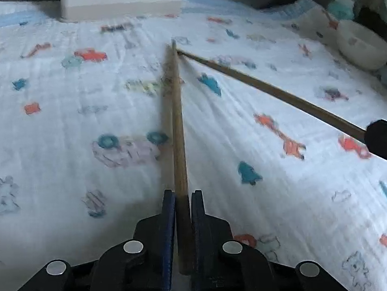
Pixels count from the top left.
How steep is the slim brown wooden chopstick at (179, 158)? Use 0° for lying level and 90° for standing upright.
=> 0°.
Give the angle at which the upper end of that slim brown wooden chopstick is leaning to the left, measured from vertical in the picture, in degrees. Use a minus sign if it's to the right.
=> 4
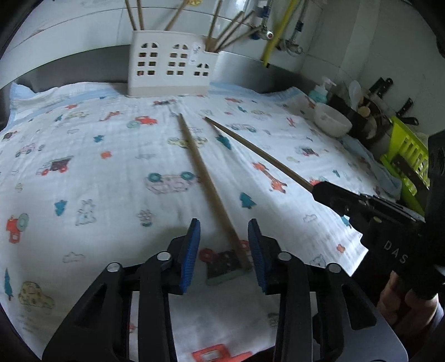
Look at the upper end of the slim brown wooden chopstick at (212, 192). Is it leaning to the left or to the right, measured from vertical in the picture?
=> Left.
